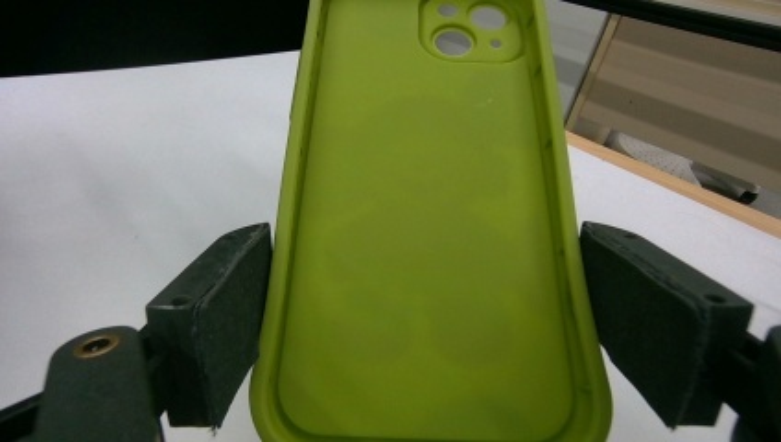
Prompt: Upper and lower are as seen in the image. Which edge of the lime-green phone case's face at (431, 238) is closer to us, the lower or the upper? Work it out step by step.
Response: Normal (right, down, forward): [0.01, -0.40, -0.92]
Result: Lower

